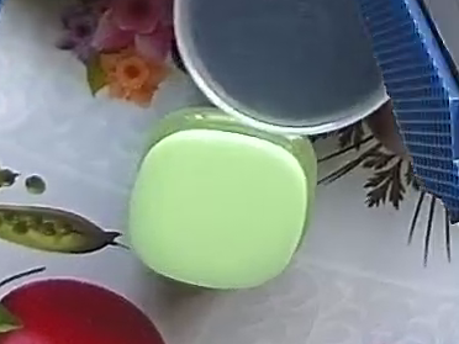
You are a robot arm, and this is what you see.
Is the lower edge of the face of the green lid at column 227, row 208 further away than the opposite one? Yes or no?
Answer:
yes
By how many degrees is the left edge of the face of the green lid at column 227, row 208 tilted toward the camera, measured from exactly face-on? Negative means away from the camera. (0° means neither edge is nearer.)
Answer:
-4
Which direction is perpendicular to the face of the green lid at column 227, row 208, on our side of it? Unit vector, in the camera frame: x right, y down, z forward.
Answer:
[-0.07, 0.17, -0.98]
